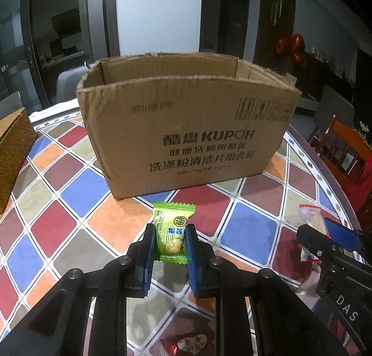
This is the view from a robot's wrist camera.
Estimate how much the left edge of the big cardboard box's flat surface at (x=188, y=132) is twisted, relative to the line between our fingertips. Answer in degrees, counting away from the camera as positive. -12
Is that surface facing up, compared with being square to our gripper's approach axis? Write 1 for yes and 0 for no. 0
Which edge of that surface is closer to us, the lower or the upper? Upper.
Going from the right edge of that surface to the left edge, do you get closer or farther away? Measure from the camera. Closer.
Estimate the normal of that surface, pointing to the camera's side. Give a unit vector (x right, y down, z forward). [0.27, 0.77, -0.58]
